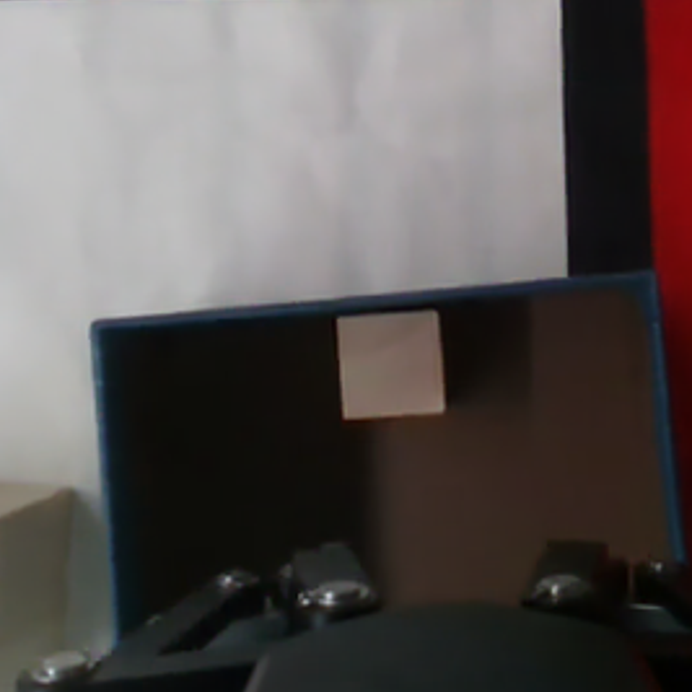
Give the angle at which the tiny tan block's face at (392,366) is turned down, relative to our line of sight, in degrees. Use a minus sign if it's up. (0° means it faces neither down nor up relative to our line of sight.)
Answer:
6
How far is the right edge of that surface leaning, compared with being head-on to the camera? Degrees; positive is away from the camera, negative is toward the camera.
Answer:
-7
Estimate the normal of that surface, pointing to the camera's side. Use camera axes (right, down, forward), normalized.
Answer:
x=-0.16, y=0.08, z=-0.98
